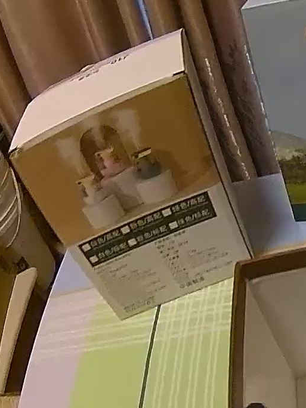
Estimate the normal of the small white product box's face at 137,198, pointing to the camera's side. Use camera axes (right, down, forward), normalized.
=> (0.01, 0.56, -0.83)
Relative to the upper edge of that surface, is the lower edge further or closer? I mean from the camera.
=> Further.
